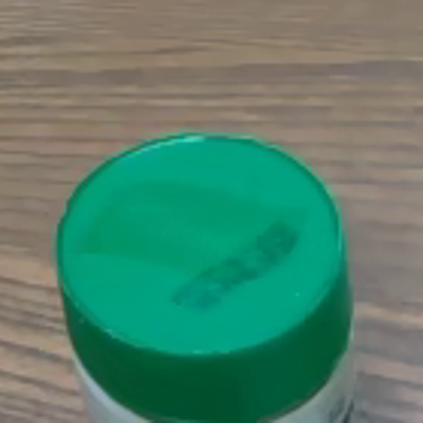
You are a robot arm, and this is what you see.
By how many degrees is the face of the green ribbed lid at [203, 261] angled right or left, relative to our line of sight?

left by 6°

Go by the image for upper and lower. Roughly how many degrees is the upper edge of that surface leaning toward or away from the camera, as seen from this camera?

away from the camera by 40°

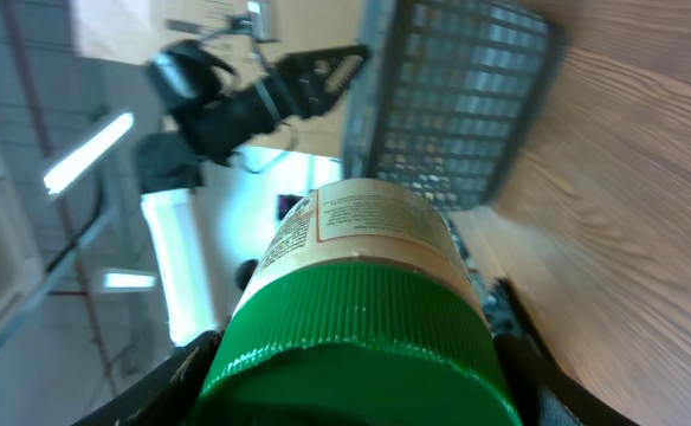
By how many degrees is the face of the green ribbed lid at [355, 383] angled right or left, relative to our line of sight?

0°

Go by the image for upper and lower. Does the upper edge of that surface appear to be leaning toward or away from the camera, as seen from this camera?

toward the camera

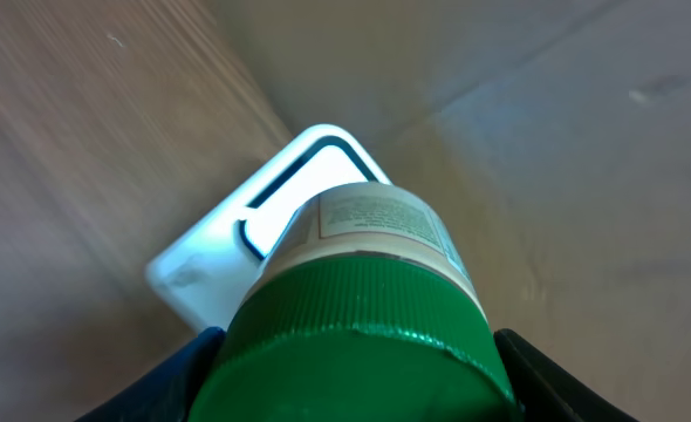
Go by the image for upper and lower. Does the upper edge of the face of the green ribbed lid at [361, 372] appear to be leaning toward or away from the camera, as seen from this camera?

toward the camera

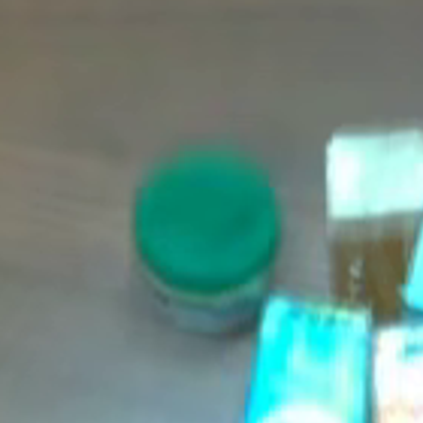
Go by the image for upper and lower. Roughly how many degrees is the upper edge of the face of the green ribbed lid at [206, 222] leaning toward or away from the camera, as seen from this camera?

away from the camera by 20°

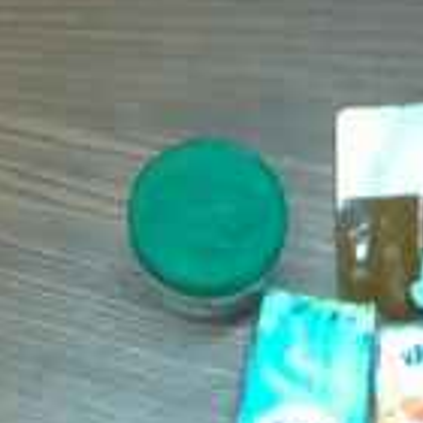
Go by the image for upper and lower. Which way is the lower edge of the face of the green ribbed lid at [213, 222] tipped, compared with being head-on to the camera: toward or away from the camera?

toward the camera

